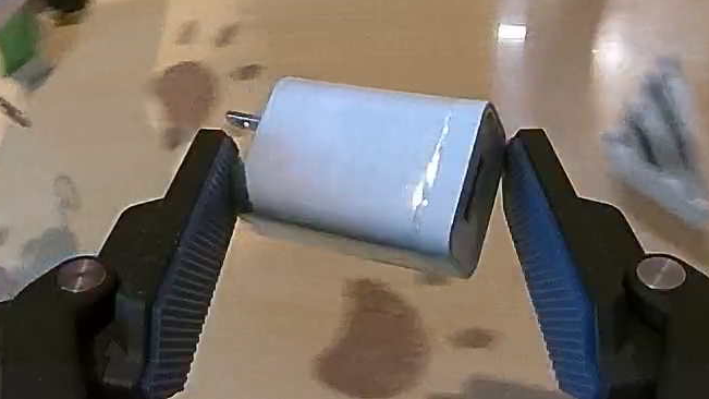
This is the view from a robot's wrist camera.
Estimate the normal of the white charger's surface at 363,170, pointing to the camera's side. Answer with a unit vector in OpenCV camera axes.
[-0.30, -0.06, -0.95]

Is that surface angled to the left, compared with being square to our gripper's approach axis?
yep

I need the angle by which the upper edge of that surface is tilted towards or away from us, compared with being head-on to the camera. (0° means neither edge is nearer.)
away from us by 6°

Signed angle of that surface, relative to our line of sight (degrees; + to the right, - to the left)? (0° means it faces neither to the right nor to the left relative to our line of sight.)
-17

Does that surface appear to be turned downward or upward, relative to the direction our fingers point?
upward

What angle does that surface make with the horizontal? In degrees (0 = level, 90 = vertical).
13°

